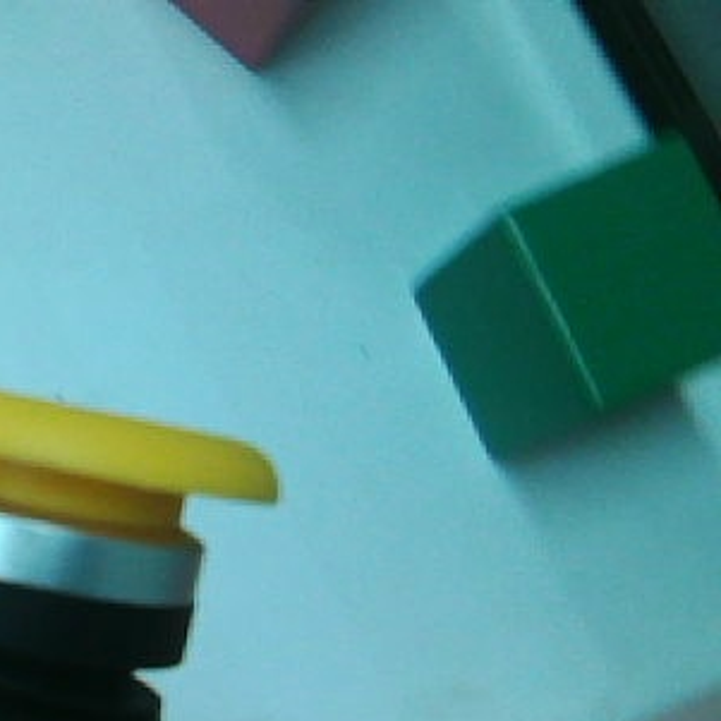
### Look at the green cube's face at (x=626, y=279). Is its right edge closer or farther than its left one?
Farther.

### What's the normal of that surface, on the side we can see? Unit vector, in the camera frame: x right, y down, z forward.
x=0.38, y=-0.21, z=-0.90

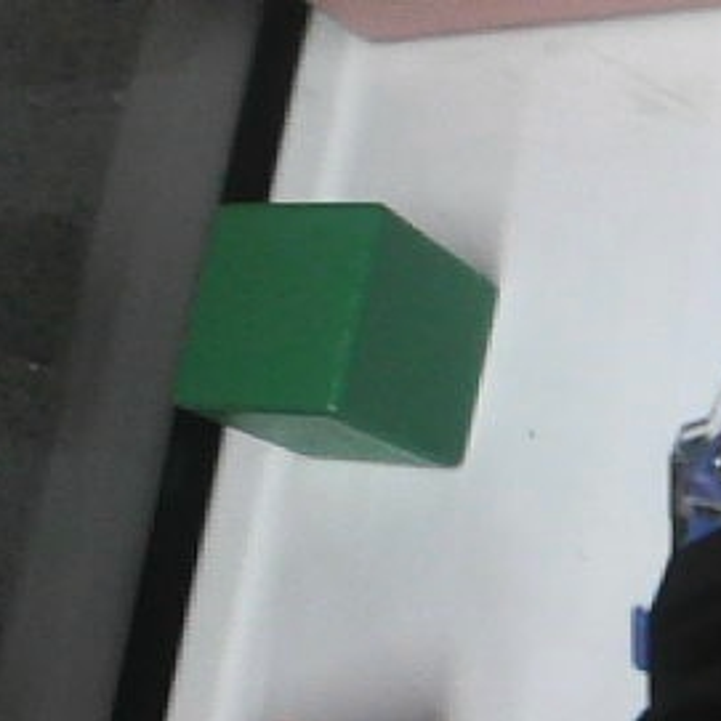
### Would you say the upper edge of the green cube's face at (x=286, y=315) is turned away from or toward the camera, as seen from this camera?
Away.

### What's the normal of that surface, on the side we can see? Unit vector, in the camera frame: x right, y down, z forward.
x=-0.54, y=-0.34, z=-0.77

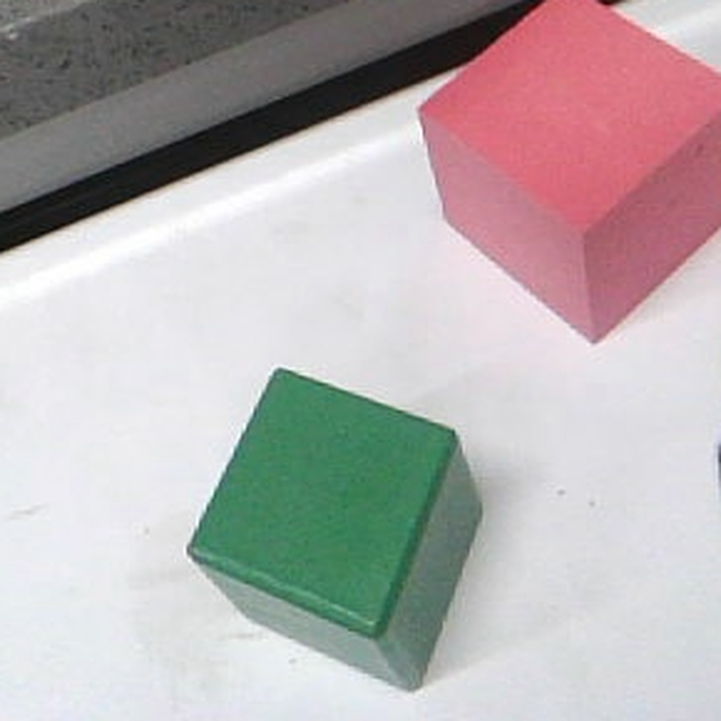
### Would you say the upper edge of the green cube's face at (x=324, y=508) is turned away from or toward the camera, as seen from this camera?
Away.

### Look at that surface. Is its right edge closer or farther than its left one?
Closer.

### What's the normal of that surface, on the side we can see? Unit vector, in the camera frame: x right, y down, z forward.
x=-0.21, y=-0.42, z=-0.88

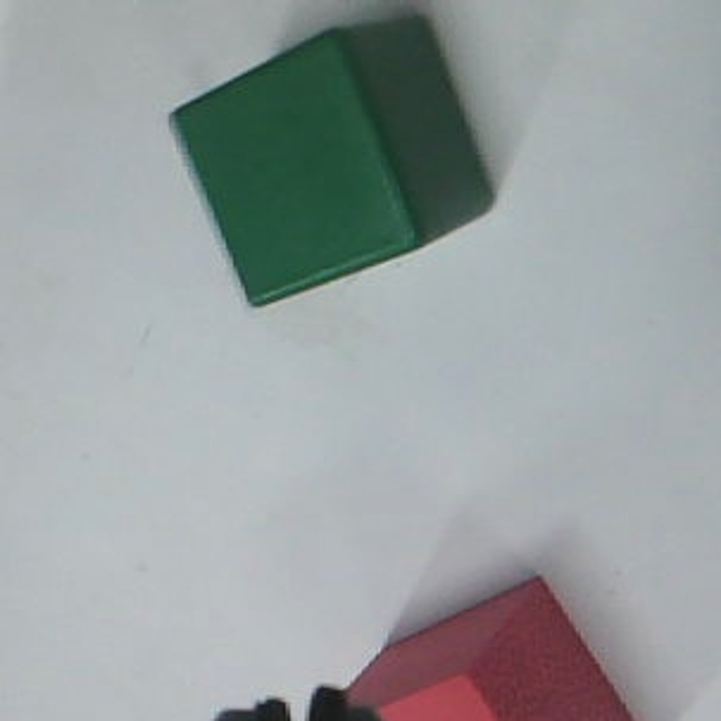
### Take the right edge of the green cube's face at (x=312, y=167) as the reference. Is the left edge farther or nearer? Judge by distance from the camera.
Farther.

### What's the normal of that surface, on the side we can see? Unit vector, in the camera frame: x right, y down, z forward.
x=-0.45, y=0.33, z=-0.83

